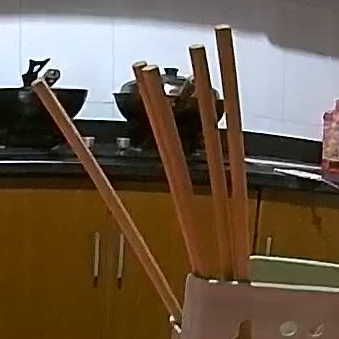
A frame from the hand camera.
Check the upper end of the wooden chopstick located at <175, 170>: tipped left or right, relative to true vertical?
Left
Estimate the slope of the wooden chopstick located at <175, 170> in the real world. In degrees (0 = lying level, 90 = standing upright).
58 degrees
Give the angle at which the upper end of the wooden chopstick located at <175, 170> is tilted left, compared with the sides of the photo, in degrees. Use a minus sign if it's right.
15
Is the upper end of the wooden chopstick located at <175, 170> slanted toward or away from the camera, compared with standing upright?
Toward the camera
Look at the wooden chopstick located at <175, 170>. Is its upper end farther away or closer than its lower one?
Closer
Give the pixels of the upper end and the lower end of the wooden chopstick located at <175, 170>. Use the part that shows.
<145, 62> and <202, 280>
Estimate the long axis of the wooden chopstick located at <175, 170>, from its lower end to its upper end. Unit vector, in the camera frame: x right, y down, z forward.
(-0.21, -0.83, -0.51)
